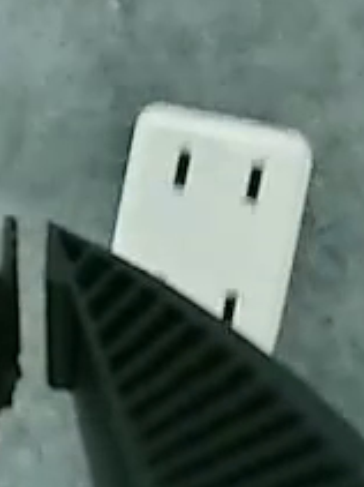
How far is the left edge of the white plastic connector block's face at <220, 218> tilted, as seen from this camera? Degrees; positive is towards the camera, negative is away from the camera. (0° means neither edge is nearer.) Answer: 3
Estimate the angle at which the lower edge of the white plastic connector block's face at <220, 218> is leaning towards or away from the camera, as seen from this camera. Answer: 6 degrees away
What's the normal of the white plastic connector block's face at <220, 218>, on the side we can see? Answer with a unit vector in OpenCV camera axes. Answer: [0.02, 0.13, -0.99]
